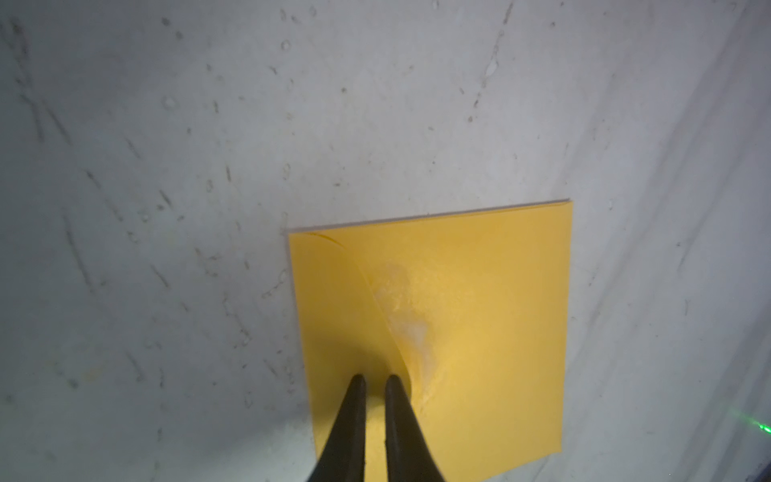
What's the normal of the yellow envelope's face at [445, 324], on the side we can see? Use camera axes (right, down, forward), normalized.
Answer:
(0.28, 0.17, -0.95)
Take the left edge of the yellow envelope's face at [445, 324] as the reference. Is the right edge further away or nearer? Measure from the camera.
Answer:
further away
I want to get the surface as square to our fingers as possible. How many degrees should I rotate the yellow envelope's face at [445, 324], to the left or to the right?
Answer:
turn it 15 degrees to the left
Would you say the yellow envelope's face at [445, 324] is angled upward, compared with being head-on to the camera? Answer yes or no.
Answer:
no
